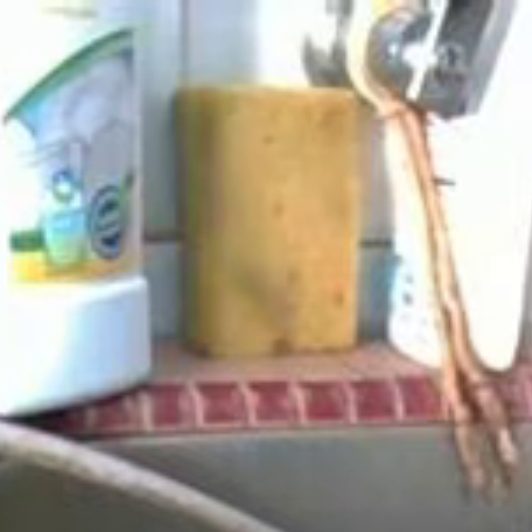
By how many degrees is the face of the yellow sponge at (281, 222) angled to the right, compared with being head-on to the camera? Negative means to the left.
25
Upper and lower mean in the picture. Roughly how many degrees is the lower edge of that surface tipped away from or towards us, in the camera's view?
Away by 6 deg
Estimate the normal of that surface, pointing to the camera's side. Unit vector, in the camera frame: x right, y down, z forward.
(0.41, 0.12, -0.91)
